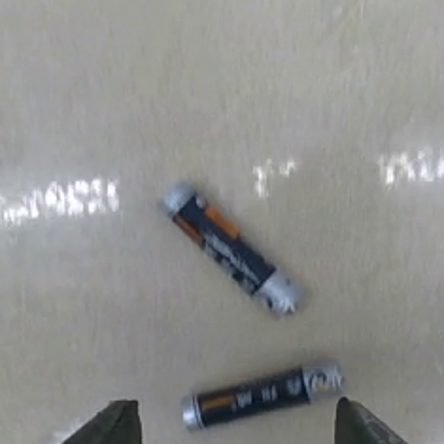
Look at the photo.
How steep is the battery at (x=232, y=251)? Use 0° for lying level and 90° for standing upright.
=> 0 degrees
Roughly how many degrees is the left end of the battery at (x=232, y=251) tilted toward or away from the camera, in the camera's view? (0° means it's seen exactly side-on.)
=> away by 3 degrees
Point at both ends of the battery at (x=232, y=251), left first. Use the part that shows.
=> (x=169, y=191) and (x=293, y=310)
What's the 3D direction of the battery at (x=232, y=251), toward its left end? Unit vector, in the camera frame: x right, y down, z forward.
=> x=-0.72, y=-0.69, z=0.08
